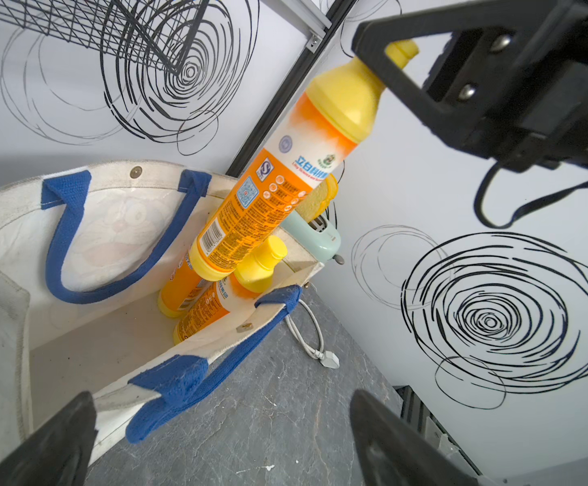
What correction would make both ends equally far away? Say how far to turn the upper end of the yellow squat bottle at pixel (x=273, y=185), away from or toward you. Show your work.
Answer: Ends: upper (x=372, y=72); lower (x=196, y=274)
Axis, lower to upper (right, down, forward): x=0.67, y=-0.57, z=-0.47
Result: Turn it 28° away from me
